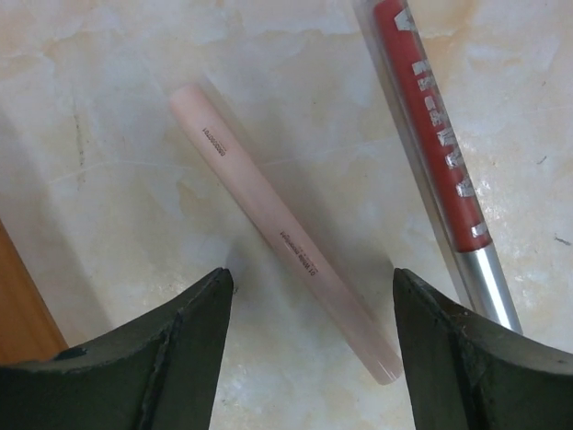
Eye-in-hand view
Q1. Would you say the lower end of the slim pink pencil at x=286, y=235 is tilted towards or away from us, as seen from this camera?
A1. away from us

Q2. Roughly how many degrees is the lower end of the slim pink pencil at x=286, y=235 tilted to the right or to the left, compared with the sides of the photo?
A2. to the right by 38 degrees

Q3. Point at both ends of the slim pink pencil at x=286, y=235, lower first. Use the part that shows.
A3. x=397, y=378 and x=174, y=92

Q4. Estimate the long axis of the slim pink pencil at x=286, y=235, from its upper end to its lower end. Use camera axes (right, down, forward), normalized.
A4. x=0.61, y=0.79, z=0.10

